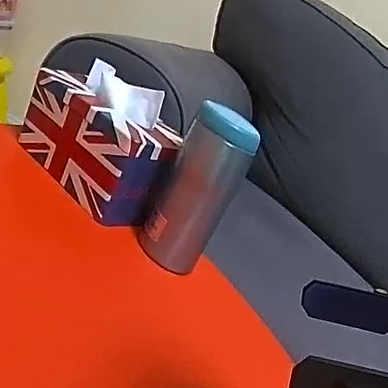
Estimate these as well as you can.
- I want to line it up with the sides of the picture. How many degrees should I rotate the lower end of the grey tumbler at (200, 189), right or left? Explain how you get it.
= Ends: lower (159, 264); upper (235, 112)
Result: Turn it right by 27 degrees
